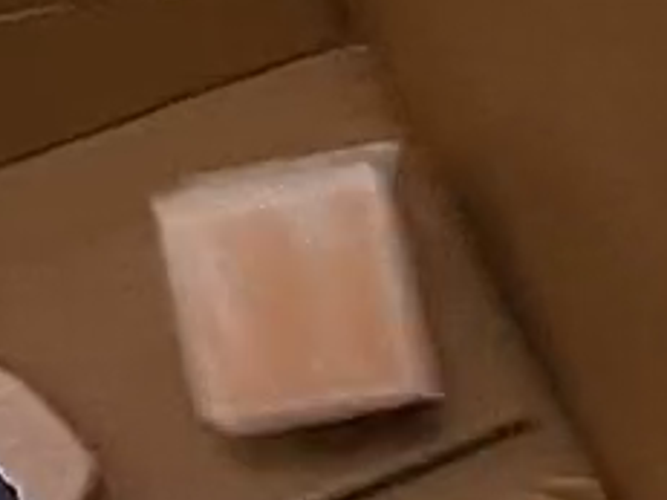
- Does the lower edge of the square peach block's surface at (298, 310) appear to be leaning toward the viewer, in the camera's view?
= nope
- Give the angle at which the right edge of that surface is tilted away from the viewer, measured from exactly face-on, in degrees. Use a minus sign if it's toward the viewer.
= -7
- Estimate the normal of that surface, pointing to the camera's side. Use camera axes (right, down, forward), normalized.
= [-0.10, 0.21, -0.97]
